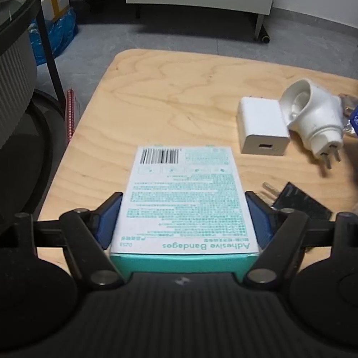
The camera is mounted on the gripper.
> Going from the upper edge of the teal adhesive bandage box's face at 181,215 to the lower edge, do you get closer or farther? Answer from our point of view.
closer
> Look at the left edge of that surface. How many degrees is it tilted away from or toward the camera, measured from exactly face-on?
3° away from the camera
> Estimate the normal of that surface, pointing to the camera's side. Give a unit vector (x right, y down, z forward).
[-0.04, -0.74, -0.67]
